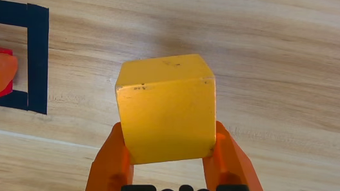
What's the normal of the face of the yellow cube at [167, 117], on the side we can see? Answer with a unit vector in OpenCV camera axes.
(0.06, 0.36, -0.93)
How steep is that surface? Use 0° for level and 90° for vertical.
6 degrees
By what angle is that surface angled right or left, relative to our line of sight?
right by 3 degrees
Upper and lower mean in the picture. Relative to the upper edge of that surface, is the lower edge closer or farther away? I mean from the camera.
farther away
